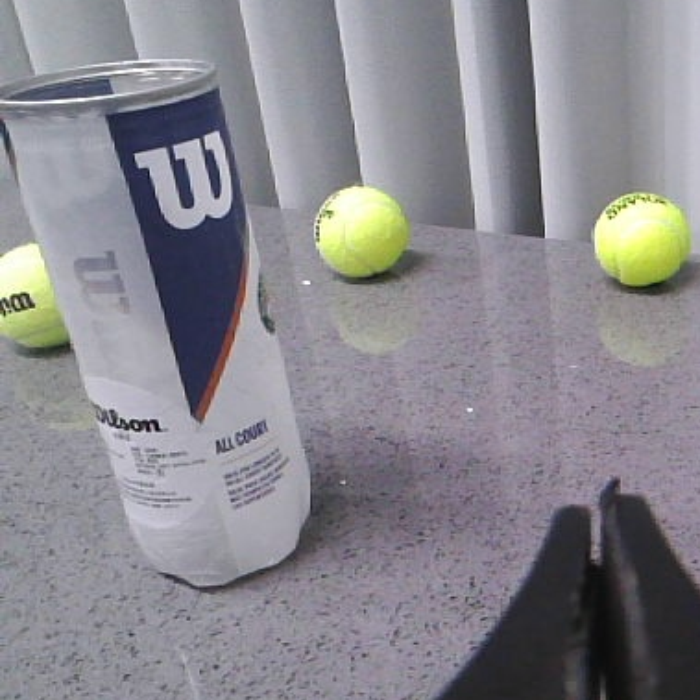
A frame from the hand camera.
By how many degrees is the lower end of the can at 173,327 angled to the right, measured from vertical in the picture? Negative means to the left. 17
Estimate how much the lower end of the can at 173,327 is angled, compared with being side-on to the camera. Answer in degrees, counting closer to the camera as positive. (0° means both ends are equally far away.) -31
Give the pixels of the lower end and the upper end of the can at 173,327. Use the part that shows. 247,574 and 92,65
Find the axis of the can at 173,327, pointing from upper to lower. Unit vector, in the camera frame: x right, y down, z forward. [0.15, 0.83, 0.53]
